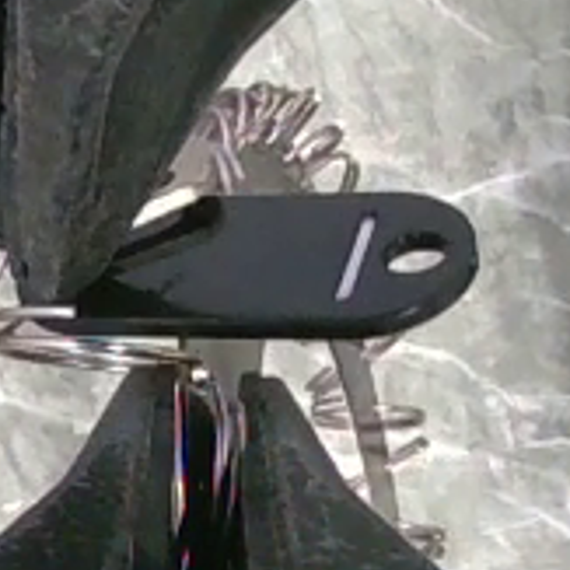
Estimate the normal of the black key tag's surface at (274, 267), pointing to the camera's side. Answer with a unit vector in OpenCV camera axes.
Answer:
(-0.22, -0.57, -0.79)
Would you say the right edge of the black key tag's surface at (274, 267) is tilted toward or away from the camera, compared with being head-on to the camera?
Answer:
Toward.
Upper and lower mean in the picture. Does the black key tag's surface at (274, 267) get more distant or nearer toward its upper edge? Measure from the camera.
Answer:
More distant.
